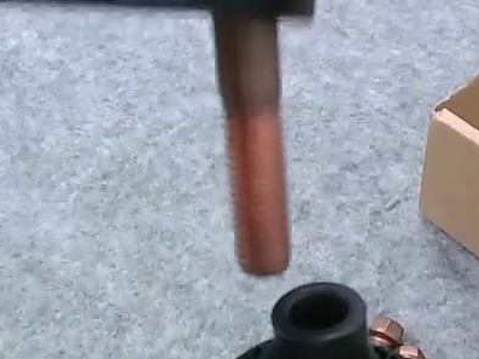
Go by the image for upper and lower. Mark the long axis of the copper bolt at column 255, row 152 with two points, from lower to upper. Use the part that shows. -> column 266, row 274 and column 242, row 14
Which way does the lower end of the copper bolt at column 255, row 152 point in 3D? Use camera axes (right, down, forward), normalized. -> x=0.08, y=0.93, z=0.36
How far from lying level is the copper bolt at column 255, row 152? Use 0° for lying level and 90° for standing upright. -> 63°
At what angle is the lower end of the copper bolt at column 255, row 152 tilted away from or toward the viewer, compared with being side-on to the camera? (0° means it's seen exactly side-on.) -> 19° away
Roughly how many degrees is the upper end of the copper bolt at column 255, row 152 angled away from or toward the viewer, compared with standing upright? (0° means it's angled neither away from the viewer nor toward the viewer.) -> 26° away
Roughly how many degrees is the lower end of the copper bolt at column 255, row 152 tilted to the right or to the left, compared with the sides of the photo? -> 5° right
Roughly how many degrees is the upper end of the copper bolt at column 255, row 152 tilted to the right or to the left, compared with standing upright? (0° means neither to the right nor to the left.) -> 8° right
